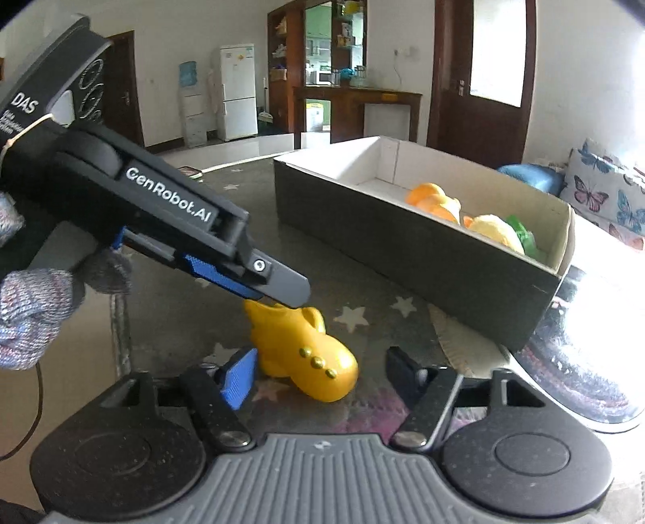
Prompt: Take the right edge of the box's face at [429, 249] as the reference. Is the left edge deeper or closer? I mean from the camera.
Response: deeper

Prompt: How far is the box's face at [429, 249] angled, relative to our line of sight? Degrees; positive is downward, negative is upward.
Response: 27

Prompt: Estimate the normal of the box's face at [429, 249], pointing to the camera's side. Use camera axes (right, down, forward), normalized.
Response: [-0.70, 0.43, -0.56]

